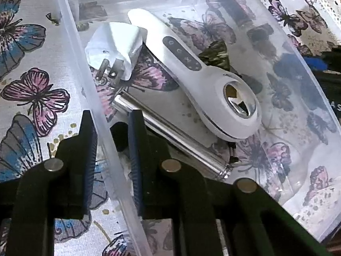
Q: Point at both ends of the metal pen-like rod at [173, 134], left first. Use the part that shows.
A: [118, 93] and [229, 174]
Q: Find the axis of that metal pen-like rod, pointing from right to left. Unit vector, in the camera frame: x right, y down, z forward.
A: (-0.79, -0.59, -0.17)
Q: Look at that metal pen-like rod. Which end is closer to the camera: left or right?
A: left
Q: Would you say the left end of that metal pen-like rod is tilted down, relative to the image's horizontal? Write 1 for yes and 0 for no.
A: 0
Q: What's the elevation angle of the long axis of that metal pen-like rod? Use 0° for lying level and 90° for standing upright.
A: 5 degrees
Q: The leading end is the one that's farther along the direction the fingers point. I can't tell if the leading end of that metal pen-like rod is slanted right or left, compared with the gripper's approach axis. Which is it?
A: left
